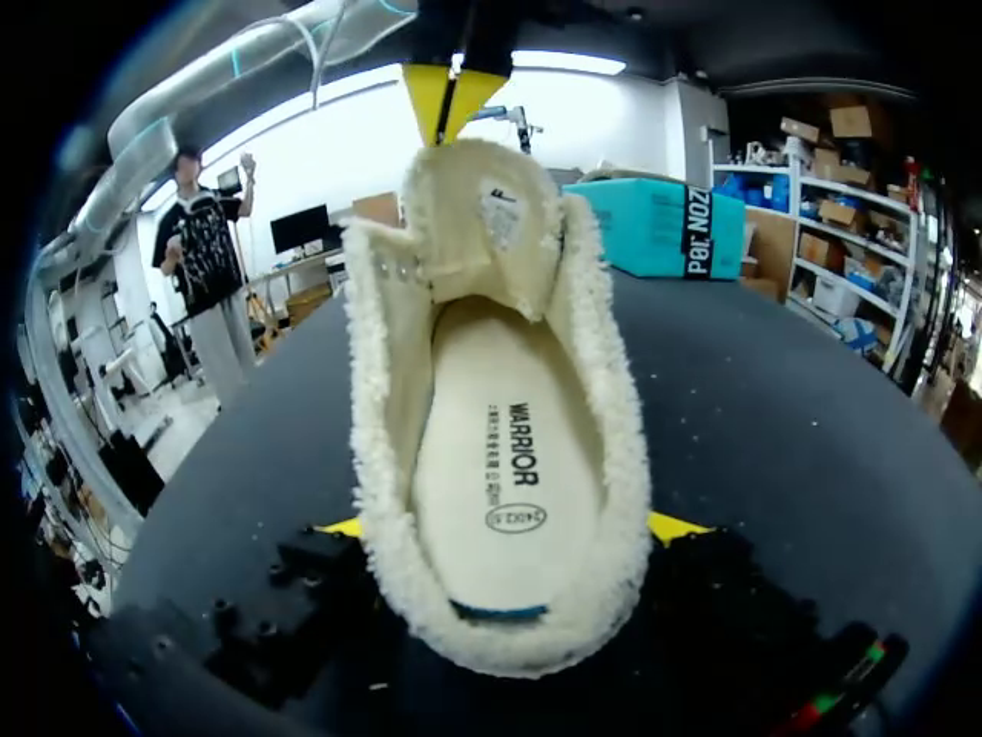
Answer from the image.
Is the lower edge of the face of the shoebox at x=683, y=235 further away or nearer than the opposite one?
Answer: Further away
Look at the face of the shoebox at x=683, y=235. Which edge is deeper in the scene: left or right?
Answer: The right edge
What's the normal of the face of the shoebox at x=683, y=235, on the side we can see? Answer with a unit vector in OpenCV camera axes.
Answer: x=0.10, y=0.48, z=-0.87
